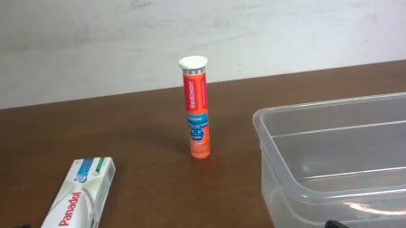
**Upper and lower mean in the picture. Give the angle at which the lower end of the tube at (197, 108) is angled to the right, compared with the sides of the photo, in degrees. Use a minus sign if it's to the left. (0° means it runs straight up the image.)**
5

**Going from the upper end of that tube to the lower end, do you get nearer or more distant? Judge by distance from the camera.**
More distant

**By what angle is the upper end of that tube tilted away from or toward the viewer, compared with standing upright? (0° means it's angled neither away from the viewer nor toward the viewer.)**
3° toward

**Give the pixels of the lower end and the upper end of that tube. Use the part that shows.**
(201, 158) and (192, 56)

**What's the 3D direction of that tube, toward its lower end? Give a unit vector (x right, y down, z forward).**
(0.07, 0.84, 0.53)

